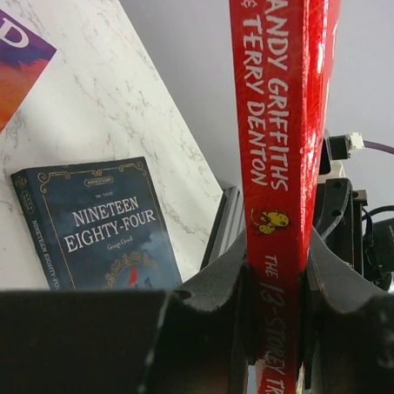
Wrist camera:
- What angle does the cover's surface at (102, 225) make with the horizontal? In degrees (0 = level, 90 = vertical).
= 5 degrees
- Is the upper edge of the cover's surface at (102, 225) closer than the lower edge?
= No
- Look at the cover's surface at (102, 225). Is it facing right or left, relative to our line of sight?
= Right
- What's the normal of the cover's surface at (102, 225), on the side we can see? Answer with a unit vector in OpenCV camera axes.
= (0.83, -0.25, -0.51)
